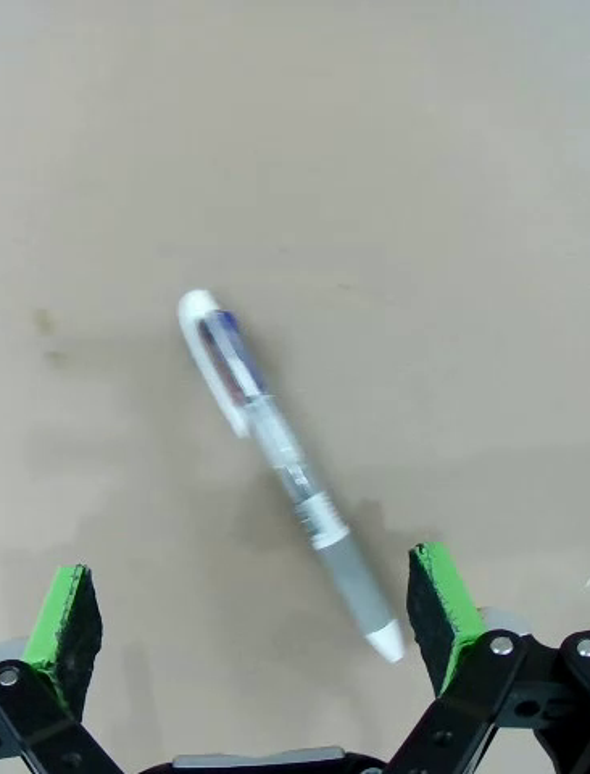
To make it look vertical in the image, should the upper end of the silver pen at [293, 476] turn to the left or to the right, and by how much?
turn it 31 degrees right
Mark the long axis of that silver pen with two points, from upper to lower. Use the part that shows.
[185, 294] and [400, 658]
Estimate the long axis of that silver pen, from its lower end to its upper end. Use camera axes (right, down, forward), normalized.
x=-0.51, y=-0.86, z=0.02
